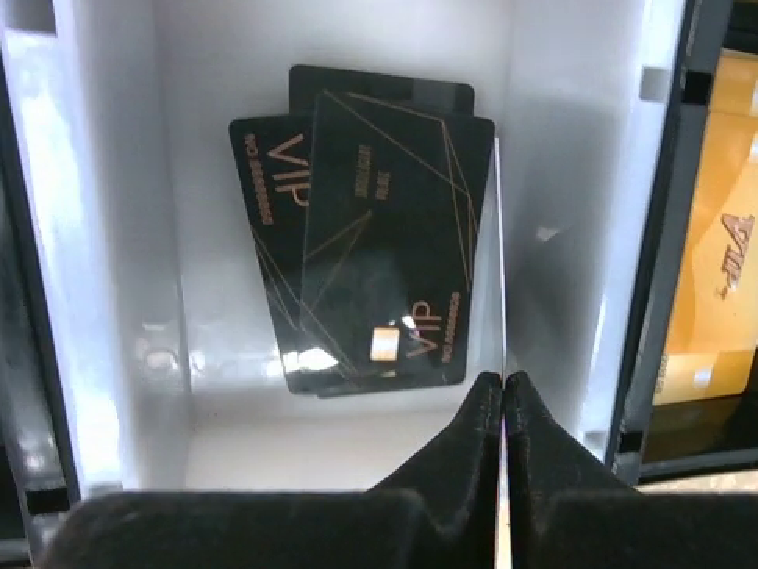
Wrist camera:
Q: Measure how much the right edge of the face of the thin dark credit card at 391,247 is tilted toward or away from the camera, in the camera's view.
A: 13 degrees away from the camera
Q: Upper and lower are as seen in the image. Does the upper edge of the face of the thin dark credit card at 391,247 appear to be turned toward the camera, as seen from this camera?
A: Yes
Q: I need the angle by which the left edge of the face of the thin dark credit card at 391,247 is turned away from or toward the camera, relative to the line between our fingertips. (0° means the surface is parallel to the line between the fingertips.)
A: 23 degrees toward the camera
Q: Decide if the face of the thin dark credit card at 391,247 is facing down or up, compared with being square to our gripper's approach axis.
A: Up
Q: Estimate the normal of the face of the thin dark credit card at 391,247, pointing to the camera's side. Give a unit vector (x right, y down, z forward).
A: x=0.21, y=0.30, z=-0.93
